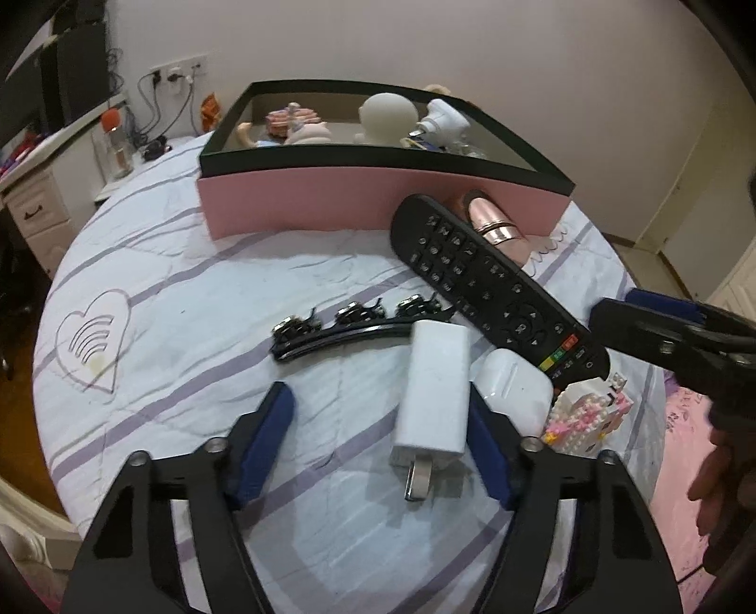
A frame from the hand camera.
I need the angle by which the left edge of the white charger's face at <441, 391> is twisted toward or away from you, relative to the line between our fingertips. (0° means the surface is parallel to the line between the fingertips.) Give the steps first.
Normal (right, down, forward): x=0.05, y=-0.61, z=-0.79
Line between the fingertips: x=1.00, y=0.01, z=0.04
Result: 1 degree toward
